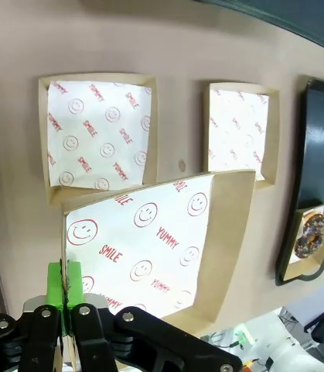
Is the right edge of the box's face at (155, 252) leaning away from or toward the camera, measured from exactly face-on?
Away.

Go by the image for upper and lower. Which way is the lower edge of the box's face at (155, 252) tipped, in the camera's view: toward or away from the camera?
Away.

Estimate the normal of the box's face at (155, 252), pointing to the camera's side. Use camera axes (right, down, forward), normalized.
[0.62, 0.29, -0.73]

